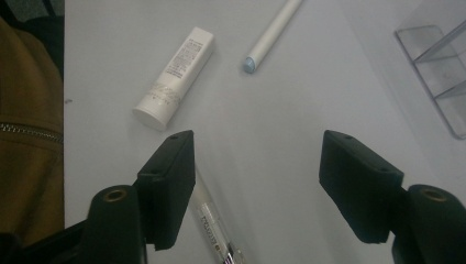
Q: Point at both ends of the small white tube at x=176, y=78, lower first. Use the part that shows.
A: x=146, y=125 and x=207, y=31
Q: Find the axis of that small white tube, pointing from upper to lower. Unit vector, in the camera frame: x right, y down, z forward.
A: [-0.38, 0.83, -0.41]
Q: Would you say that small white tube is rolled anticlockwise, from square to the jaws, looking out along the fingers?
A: Nope
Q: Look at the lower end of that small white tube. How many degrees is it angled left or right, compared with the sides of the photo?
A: Left by 33 deg
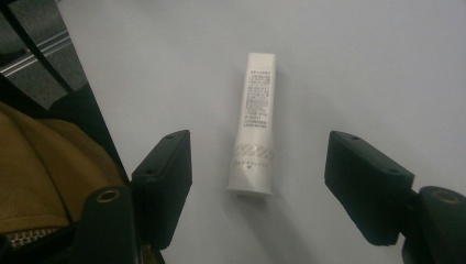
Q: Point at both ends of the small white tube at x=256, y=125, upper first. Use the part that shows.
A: x=262, y=53 and x=249, y=195
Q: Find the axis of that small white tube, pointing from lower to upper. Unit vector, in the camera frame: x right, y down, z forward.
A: [0.12, -0.93, 0.33]
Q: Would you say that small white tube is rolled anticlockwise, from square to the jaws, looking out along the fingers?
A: Nope
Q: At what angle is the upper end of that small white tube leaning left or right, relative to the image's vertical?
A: Right by 5 deg
